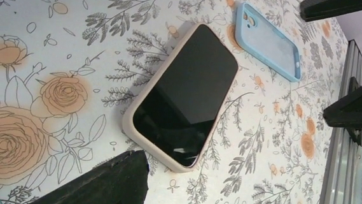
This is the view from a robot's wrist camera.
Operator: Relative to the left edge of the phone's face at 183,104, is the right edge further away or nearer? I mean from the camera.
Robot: further away
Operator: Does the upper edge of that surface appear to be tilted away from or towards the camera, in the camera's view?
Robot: away from the camera
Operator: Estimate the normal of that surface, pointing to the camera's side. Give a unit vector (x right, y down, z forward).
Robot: [0.60, -0.25, -0.76]
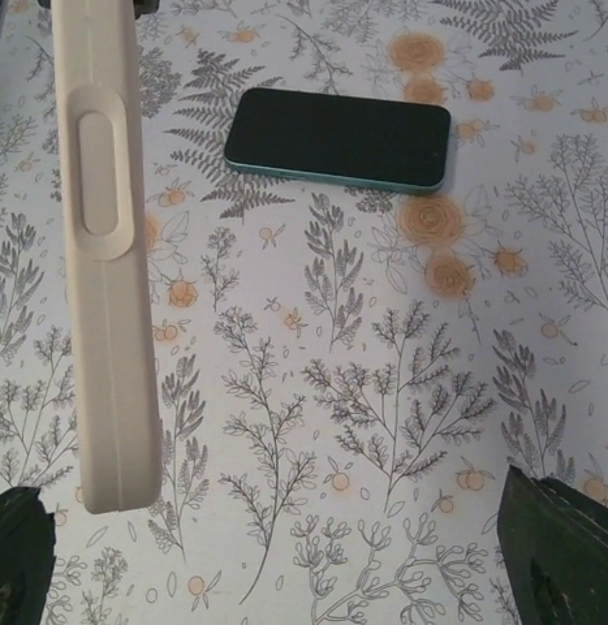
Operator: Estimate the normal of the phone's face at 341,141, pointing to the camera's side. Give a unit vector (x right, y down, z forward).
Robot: [-0.04, -0.40, -0.91]
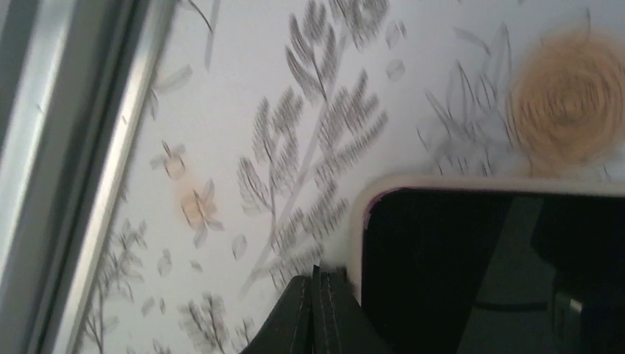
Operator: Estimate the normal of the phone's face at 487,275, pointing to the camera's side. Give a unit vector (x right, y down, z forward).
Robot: [0.04, 0.05, -1.00]
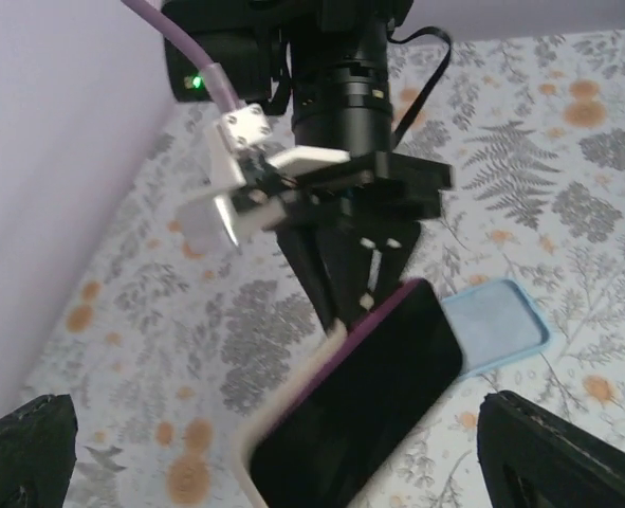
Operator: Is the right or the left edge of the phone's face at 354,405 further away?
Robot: the right edge
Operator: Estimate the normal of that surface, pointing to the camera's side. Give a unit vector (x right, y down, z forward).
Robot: [0.56, -0.09, -0.82]
